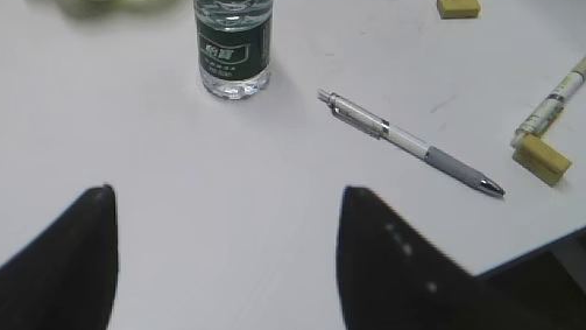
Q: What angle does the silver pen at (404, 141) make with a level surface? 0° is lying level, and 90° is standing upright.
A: 2 degrees
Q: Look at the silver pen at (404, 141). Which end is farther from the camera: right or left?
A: left
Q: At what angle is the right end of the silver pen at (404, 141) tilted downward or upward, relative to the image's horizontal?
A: 28 degrees down
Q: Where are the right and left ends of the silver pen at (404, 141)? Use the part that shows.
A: (504, 194) and (316, 95)
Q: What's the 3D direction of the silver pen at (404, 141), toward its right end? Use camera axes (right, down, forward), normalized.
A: x=0.82, y=0.50, z=-0.30
